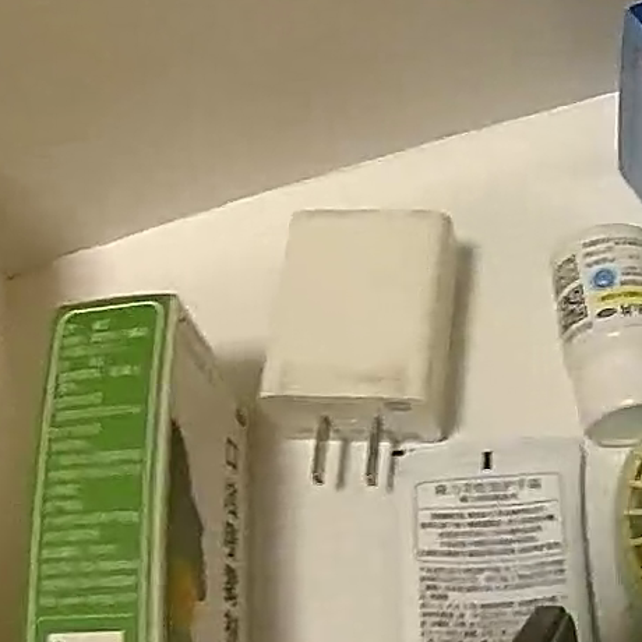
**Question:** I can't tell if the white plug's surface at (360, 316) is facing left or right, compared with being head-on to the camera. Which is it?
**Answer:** Left.

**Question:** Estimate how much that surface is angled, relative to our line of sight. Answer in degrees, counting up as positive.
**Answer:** 30

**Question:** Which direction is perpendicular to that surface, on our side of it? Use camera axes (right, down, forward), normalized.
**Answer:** (-0.21, -0.48, -0.85)

